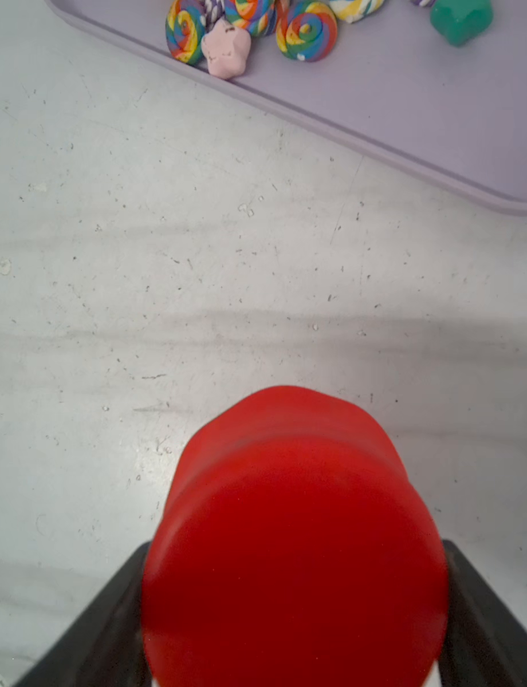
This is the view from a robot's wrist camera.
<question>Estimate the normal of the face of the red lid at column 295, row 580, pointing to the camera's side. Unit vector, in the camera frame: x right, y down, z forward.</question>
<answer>(-0.01, 0.07, -1.00)</answer>
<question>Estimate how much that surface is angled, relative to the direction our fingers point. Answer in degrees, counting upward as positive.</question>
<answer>23</answer>
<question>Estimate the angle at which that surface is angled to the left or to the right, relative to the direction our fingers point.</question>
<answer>right by 5°</answer>
